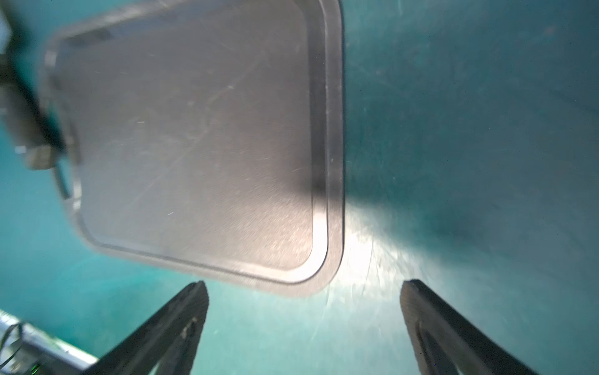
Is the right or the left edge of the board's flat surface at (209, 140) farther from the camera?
left
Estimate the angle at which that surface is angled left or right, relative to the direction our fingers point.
left by 19°
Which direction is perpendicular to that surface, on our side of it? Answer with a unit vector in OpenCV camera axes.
(-0.31, 0.18, -0.93)
